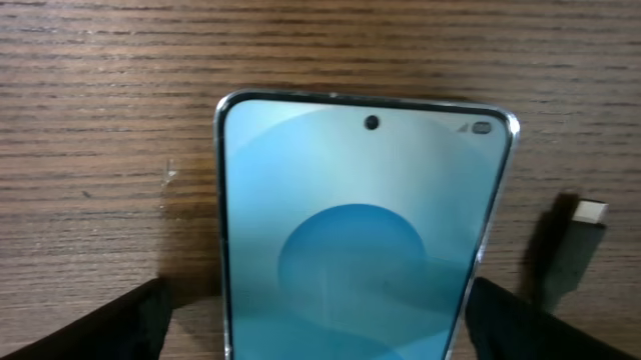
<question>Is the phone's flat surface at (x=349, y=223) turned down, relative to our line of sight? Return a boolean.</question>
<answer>true</answer>
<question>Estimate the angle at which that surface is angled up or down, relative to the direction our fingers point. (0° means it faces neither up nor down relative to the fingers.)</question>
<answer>up by 6 degrees</answer>
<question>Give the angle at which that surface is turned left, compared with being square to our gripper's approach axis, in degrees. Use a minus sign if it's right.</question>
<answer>-3</answer>
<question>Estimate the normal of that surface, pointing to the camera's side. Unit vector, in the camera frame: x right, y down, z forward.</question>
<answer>x=0.06, y=0.34, z=-0.94</answer>
